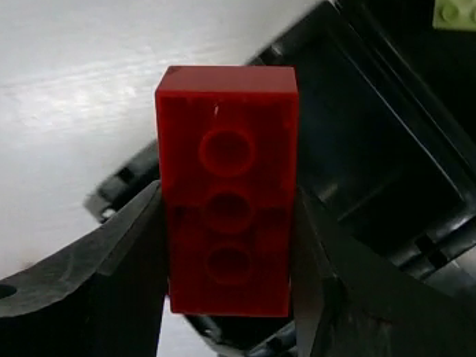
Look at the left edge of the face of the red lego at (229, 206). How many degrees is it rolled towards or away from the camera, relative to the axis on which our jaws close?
0°
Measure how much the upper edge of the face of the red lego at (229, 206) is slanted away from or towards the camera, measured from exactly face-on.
towards by 28°
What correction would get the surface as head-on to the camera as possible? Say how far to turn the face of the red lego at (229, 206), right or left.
turn it right by 2°
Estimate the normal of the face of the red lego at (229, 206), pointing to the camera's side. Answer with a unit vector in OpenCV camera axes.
x=-0.02, y=0.42, z=-0.91
